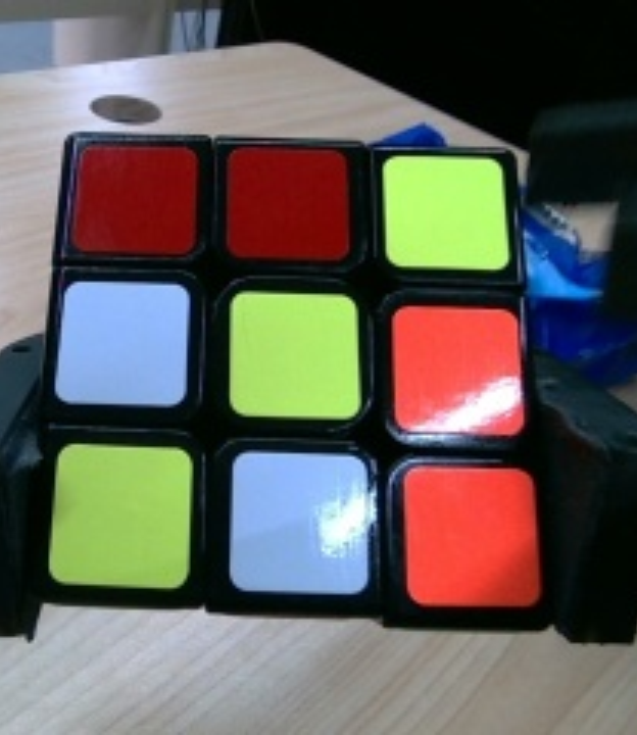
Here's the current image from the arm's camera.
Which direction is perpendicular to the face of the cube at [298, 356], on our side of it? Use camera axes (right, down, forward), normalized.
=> [0.21, -0.21, -0.95]
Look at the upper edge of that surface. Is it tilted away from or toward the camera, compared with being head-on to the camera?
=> away
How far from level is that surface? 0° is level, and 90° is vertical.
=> 36 deg
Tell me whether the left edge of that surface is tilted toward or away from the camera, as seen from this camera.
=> toward
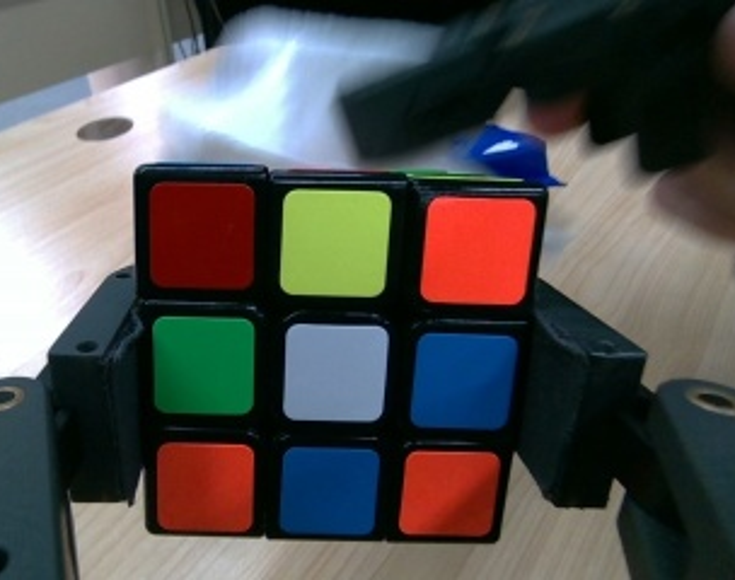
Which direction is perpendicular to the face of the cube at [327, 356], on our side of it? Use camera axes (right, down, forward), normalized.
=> [0.16, 0.16, -0.98]
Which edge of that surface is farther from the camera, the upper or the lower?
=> lower
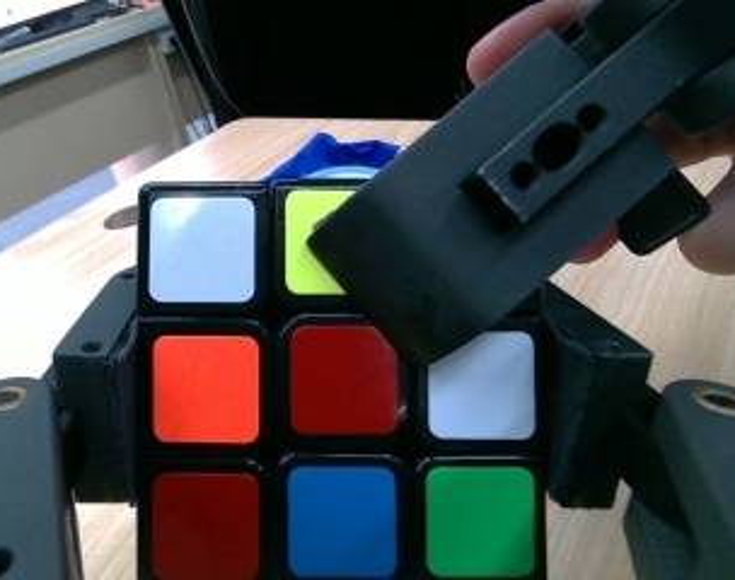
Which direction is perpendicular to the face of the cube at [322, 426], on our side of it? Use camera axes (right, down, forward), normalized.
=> [0.13, -0.02, -0.99]
